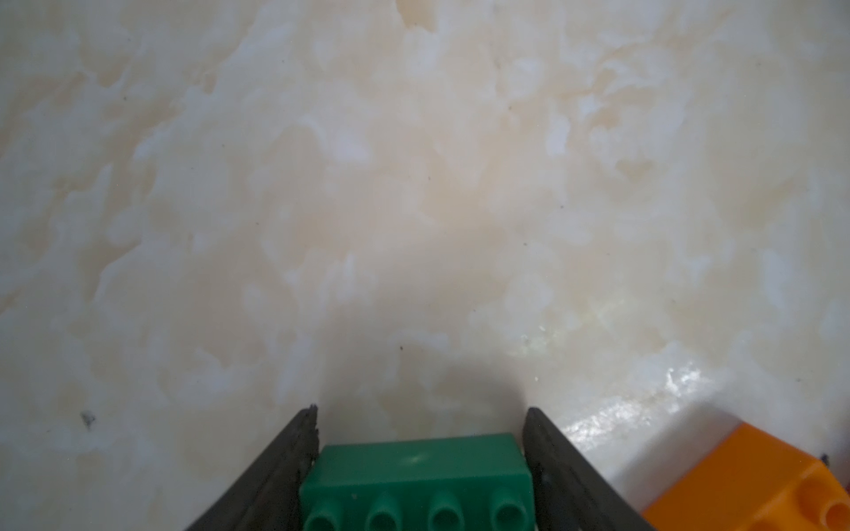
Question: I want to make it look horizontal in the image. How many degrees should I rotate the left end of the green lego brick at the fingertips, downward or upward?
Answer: turn it upward by 2°

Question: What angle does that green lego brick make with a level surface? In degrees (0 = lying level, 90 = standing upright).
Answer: 1°

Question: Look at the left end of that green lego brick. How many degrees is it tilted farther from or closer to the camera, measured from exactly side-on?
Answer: farther from the camera by 4°

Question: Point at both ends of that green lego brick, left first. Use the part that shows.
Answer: (300, 485) and (531, 477)

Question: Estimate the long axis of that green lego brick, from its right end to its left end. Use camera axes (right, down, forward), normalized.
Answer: [-1.00, 0.05, 0.01]

